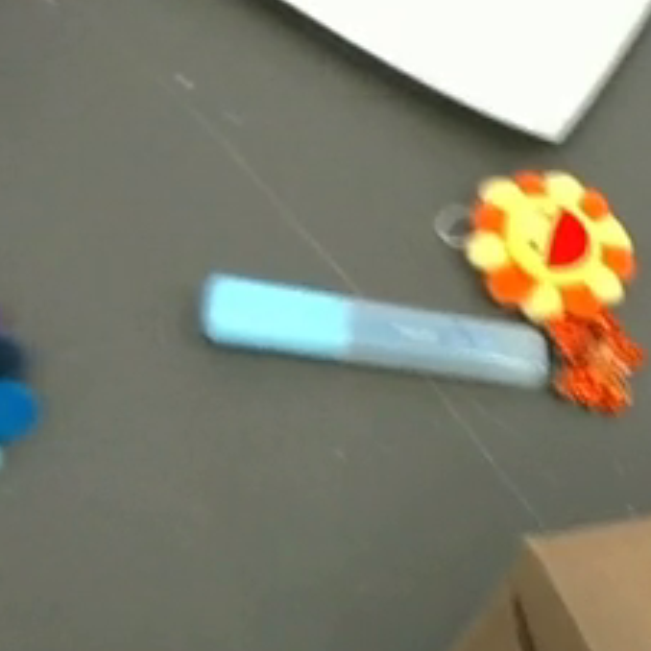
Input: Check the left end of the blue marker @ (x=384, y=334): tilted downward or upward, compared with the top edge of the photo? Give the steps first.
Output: Ends: left (x=200, y=307); right (x=551, y=359)
Result: Upward.
